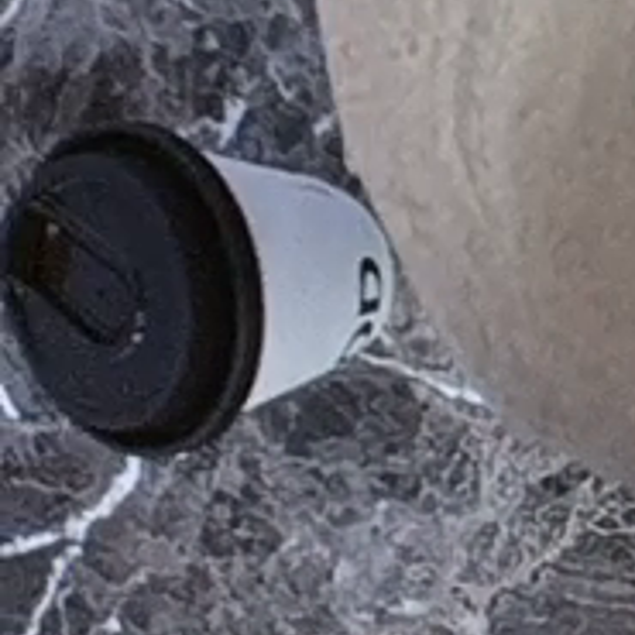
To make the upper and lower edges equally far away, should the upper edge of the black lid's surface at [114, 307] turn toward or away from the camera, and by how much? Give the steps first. Normal (right, down, forward): x=-0.54, y=0.09, z=-0.84
Result: turn it away from the camera by 5°
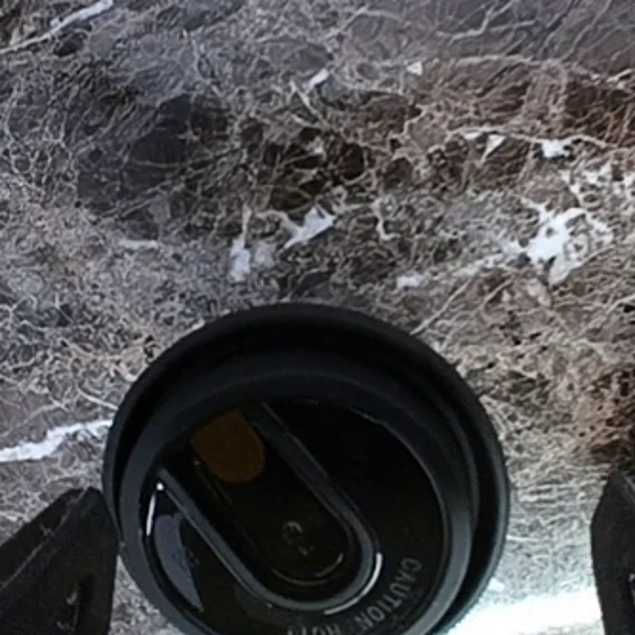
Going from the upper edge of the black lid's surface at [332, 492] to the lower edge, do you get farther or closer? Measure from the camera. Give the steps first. Normal (right, down, forward): x=-0.07, y=0.11, z=-0.99
Result: farther
